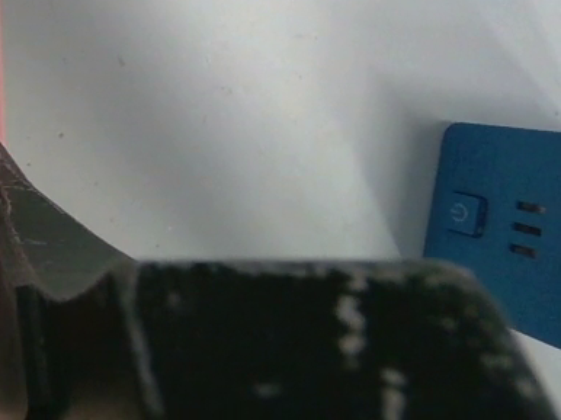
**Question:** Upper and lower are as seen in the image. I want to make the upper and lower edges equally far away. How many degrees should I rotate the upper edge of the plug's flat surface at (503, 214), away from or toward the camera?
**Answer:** Turn it 8° toward the camera.

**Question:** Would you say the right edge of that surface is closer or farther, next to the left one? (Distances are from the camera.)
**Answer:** Closer.

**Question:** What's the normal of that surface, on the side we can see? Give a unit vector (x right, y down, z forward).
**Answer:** x=-0.80, y=-0.11, z=-0.58

